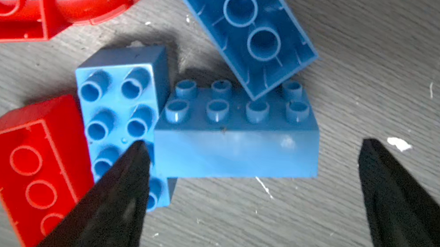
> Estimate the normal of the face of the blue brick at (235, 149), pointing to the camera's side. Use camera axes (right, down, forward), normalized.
(-0.06, 0.56, -0.83)
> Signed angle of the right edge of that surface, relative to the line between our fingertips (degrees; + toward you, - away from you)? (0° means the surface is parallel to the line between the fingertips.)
-3
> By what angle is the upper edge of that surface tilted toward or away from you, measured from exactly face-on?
Toward me by 38°
